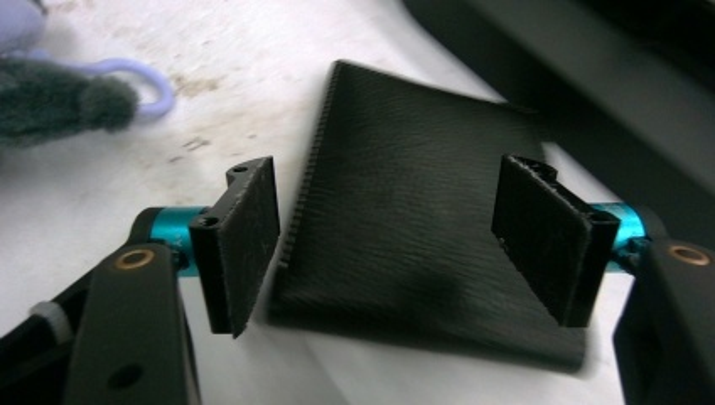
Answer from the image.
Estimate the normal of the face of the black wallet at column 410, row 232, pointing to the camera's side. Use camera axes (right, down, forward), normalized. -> (0.18, -0.53, -0.83)
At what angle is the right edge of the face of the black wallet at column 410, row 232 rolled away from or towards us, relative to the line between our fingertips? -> away from us by 10°
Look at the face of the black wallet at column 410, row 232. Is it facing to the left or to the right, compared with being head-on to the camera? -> to the right
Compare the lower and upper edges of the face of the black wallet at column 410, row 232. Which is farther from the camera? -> the upper edge
